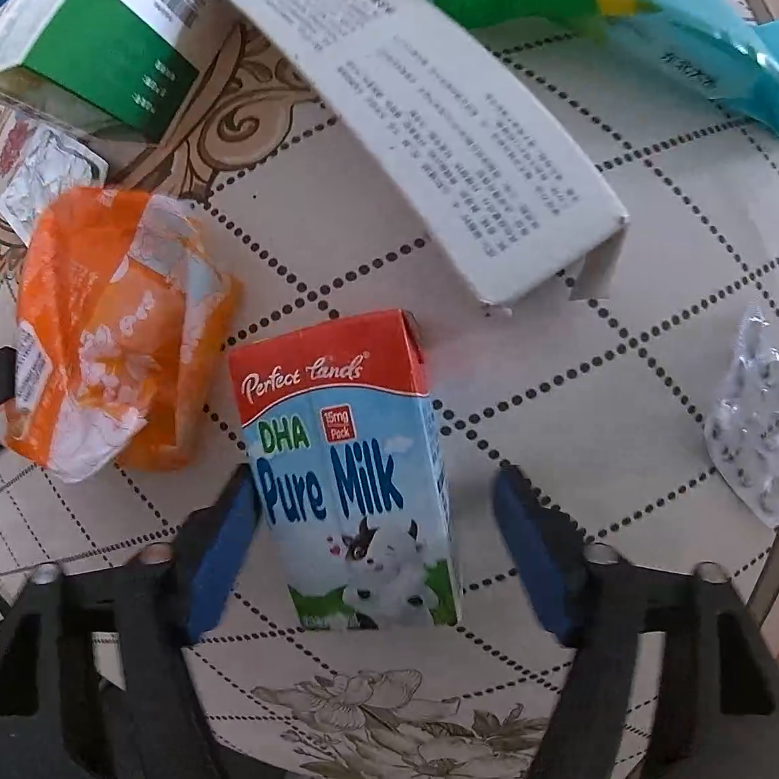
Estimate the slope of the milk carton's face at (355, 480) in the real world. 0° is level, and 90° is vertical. 0 deg
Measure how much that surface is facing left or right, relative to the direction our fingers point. 11 deg left
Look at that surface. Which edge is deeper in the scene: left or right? left
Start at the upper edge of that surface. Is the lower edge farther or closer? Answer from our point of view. farther
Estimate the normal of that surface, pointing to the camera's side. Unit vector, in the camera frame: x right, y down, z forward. [-0.16, 0.11, -0.98]
